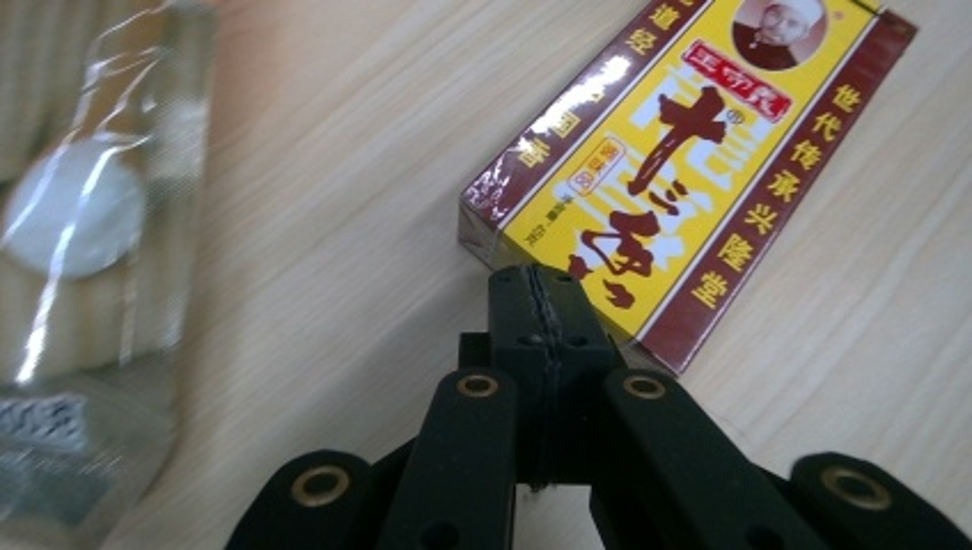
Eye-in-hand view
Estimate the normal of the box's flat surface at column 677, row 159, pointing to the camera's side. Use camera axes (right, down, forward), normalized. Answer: (0.05, -0.27, -0.96)
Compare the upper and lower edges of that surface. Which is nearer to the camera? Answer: lower
